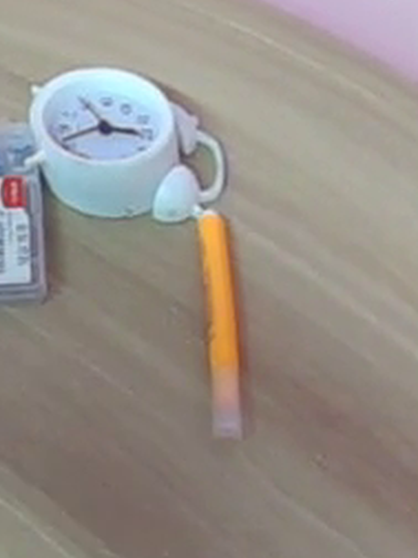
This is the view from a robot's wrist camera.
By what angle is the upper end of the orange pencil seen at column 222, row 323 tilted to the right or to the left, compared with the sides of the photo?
to the left by 4 deg
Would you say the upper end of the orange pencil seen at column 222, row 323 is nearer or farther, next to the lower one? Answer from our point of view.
farther
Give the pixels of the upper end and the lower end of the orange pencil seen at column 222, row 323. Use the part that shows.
column 210, row 211 and column 228, row 437
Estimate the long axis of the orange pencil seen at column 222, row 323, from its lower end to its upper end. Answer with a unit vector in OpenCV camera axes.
x=-0.03, y=-0.83, z=0.56
